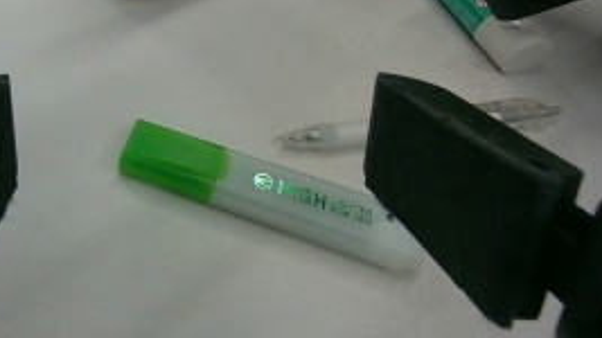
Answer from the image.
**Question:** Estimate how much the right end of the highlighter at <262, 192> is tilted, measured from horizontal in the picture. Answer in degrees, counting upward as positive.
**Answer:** -19

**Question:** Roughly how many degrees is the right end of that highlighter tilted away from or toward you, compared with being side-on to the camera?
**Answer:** 8° away

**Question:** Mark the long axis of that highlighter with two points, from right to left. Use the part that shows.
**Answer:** <426, 249> and <124, 144>

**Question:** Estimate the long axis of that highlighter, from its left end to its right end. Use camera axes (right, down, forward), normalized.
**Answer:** x=0.94, y=0.30, z=0.18

